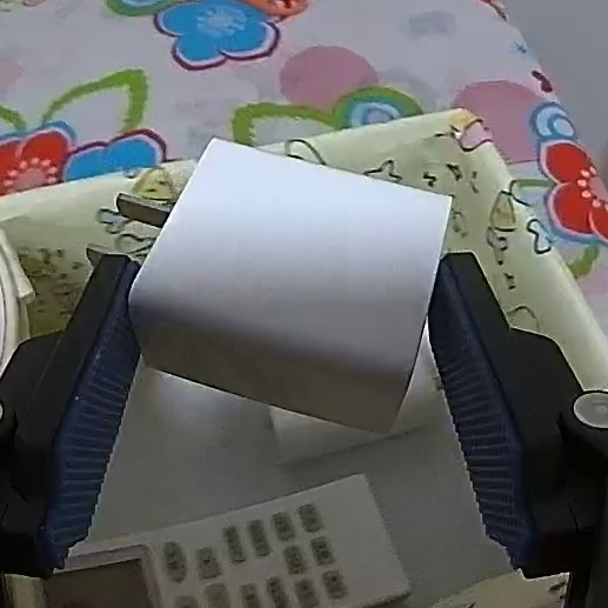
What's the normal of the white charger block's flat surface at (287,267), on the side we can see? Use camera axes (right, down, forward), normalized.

[0.03, -0.46, -0.89]

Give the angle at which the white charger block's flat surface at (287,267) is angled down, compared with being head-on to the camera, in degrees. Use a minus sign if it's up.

-30

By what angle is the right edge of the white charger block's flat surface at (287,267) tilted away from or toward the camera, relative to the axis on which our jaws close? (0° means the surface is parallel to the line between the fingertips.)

0 degrees

